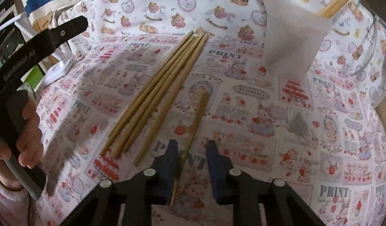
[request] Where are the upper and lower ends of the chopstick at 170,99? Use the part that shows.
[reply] 208,33 and 136,166
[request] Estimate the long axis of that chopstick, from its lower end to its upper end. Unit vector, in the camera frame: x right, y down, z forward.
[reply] x=0.34, y=-0.81, z=0.48
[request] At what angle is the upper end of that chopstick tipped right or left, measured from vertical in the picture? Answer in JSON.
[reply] {"direction": "right", "degrees": 29}
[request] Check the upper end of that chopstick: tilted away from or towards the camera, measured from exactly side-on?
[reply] Away.
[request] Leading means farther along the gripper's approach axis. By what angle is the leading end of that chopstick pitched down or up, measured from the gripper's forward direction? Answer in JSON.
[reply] {"direction": "up", "degrees": 42}
